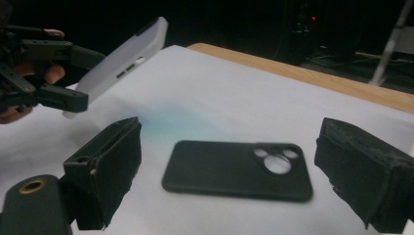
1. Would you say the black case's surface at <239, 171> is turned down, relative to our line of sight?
no
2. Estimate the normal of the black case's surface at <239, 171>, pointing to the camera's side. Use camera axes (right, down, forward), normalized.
[-0.11, -0.78, -0.61]
